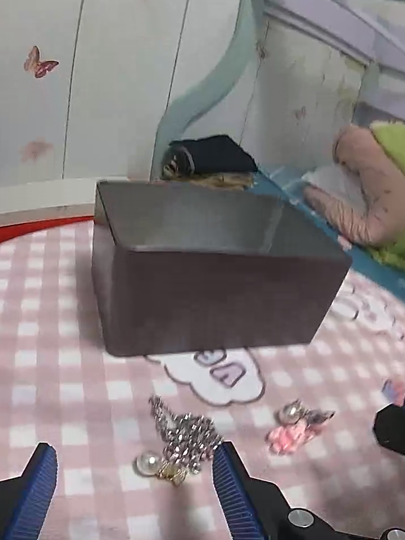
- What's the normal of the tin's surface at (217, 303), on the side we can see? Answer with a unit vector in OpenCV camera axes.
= x=0.33, y=0.56, z=-0.76
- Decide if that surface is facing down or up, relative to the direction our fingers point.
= down
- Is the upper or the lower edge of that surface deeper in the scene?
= the lower edge
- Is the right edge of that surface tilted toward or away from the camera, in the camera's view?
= away from the camera
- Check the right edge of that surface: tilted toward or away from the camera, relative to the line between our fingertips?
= away from the camera
